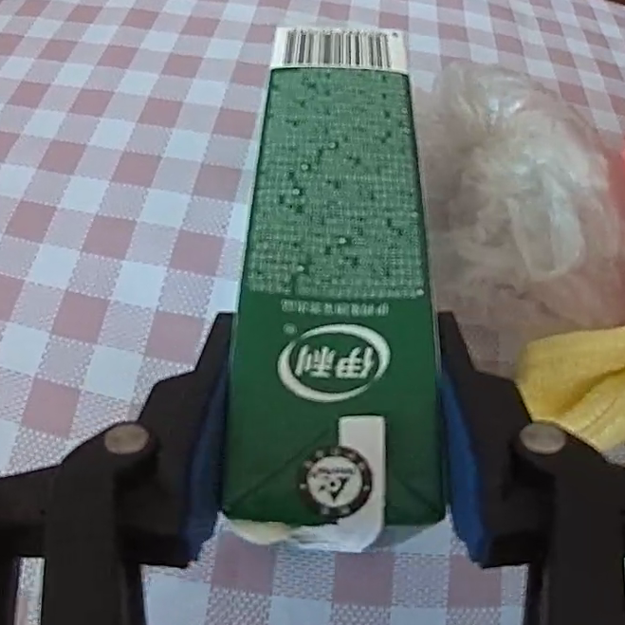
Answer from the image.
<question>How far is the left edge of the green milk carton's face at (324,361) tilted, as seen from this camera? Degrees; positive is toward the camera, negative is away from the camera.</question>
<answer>2</answer>
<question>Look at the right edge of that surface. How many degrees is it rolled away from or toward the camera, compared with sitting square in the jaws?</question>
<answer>away by 1°</answer>
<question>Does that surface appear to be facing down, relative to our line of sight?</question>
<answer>no</answer>
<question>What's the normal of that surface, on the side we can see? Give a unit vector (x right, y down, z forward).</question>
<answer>x=0.01, y=-0.41, z=-0.91</answer>
